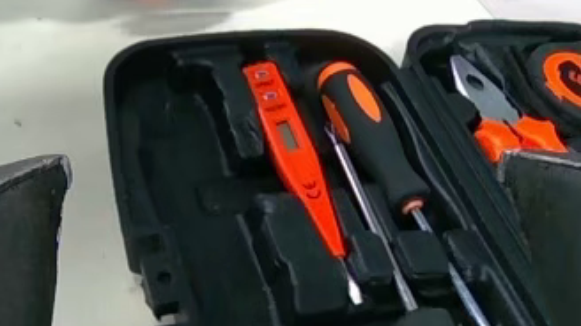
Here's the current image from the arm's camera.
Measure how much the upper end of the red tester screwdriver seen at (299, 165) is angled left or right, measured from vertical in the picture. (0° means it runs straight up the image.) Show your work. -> Ends: upper (254, 63); lower (346, 269)
Result: left by 24°
